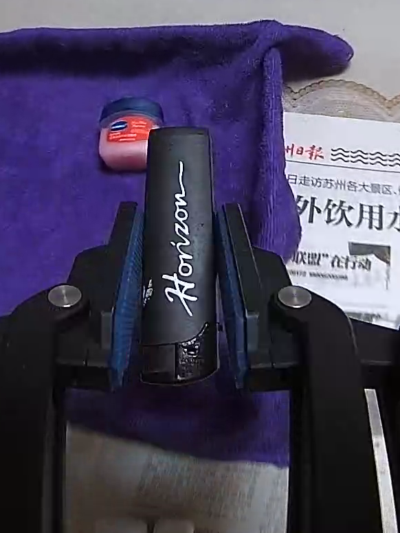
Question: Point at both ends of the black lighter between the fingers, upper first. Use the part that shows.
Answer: 173,127 and 181,383

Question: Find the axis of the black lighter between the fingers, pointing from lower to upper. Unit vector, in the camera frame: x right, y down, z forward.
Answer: (-0.05, -0.98, 0.18)

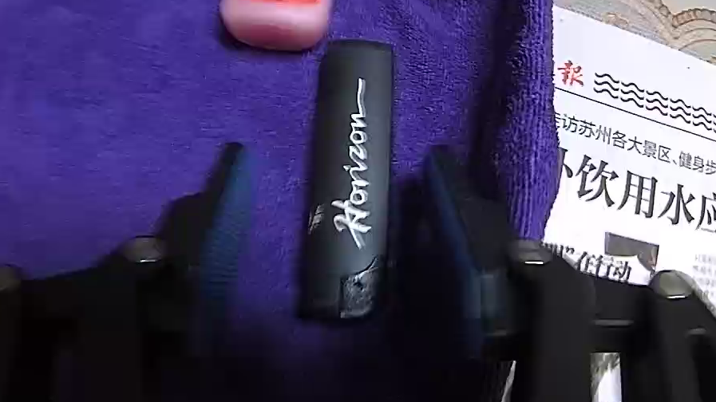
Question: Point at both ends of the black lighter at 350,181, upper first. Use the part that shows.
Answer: 361,40 and 338,320

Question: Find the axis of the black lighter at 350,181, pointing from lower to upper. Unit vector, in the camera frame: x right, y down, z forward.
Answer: (0.07, -0.97, 0.22)

